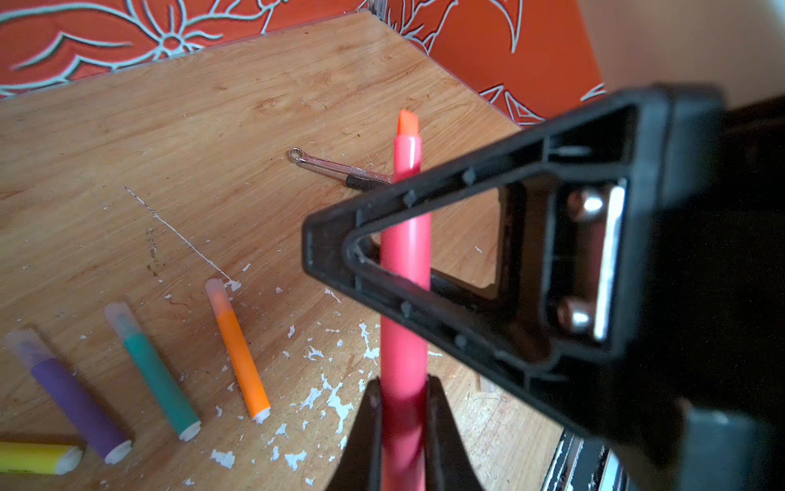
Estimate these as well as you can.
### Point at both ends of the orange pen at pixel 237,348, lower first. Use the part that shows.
264,420 and 211,279

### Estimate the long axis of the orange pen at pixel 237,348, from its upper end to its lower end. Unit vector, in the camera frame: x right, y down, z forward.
[0.54, 0.78, -0.31]

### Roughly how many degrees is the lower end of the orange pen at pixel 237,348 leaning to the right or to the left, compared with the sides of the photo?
right by 21°

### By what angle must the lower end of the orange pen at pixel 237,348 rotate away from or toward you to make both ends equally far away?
turn it away from me by 18°

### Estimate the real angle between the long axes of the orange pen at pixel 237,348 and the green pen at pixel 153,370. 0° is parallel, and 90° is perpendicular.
12°

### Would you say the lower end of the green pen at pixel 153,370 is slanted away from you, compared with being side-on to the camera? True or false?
false

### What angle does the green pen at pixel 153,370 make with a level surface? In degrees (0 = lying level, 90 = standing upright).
0°

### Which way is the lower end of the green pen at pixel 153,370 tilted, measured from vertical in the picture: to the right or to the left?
right

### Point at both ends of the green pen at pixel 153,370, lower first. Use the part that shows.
194,436 and 111,303

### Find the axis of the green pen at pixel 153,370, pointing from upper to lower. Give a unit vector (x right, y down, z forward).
[0.71, 0.68, -0.21]

